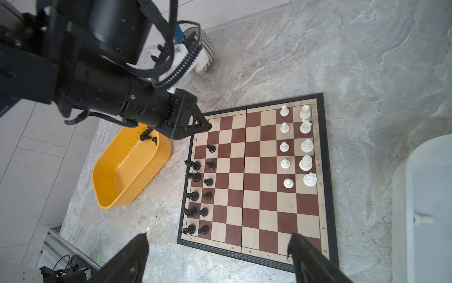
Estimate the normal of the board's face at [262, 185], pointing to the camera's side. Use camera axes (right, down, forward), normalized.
[-0.38, -0.33, -0.87]
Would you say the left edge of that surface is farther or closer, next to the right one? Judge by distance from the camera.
Farther.
